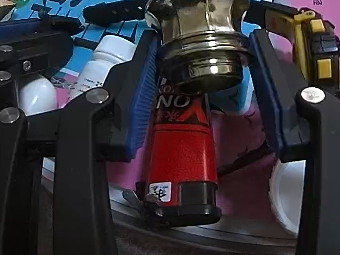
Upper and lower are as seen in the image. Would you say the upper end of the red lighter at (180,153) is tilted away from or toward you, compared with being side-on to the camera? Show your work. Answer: Ends: upper (182,78); lower (178,226)
Axis, lower to upper (right, down, forward): x=0.06, y=-0.77, z=0.63
Result: away from me
